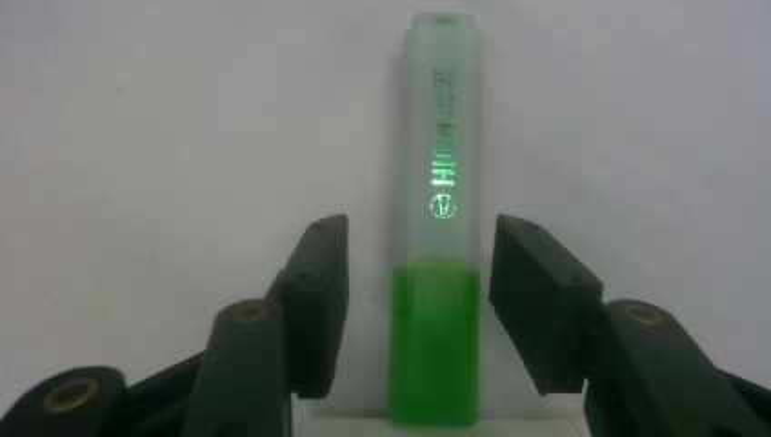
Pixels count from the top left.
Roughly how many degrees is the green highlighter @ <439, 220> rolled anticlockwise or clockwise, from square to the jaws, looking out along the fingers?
Clockwise by 5°
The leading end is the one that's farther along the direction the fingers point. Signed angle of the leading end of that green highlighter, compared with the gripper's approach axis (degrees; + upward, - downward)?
60
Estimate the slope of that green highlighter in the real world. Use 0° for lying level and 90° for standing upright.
0°
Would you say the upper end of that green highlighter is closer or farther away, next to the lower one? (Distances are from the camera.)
Farther away
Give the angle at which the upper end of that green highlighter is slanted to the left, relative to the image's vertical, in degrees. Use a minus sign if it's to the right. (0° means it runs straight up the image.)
-3
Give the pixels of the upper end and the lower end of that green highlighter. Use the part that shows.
<450, 13> and <426, 426>
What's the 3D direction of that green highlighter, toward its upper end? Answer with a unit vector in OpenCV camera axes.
(0.08, -0.97, 0.21)
